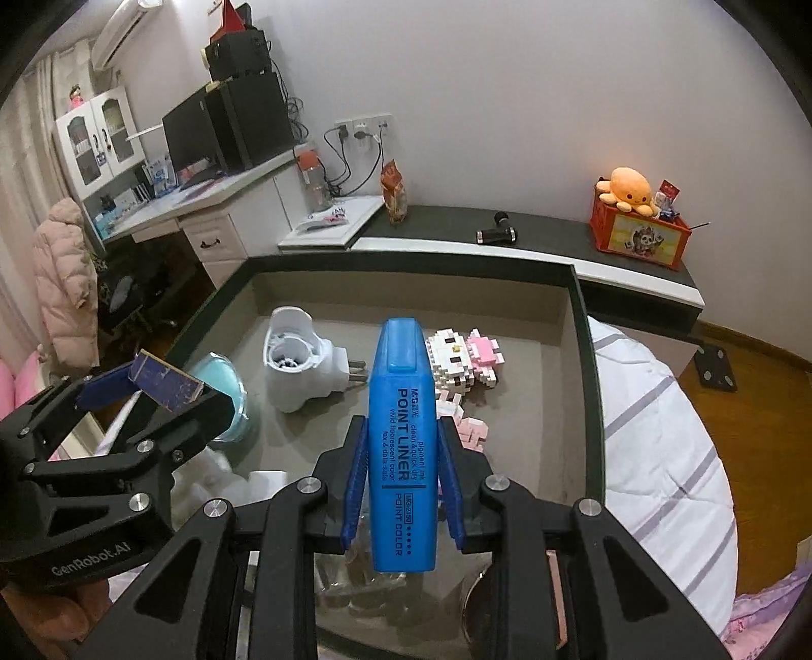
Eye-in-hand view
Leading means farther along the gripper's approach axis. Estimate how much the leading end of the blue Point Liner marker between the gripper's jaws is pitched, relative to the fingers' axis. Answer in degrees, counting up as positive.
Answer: 50
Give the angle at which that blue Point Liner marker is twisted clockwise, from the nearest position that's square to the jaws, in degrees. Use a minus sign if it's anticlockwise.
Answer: 0
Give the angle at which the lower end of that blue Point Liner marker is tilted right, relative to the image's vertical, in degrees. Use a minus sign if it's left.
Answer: 0
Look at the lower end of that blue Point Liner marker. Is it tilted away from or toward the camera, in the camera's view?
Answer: toward the camera
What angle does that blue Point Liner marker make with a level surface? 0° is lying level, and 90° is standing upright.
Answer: 17 degrees
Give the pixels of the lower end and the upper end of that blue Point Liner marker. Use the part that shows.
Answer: <404, 572> and <403, 318>
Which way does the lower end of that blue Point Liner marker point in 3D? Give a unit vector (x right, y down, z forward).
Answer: x=0.01, y=0.88, z=-0.48
